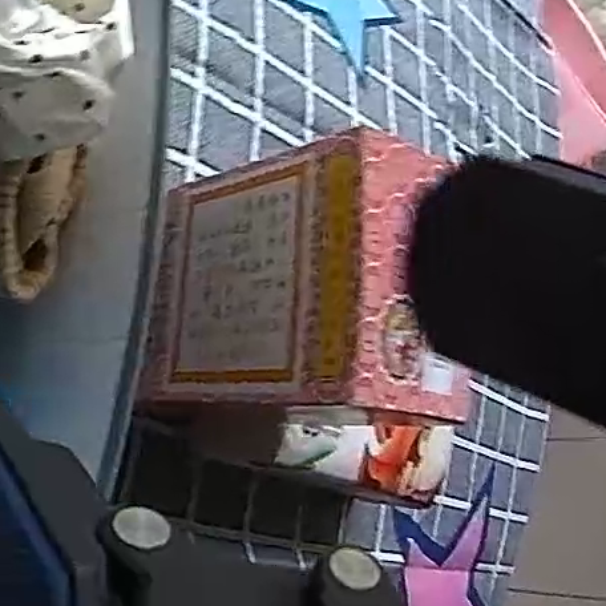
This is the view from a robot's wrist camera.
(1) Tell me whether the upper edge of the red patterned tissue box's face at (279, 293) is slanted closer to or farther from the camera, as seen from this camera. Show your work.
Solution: Normal (right, down, forward): (-0.63, -0.17, -0.76)
Result: farther from the camera
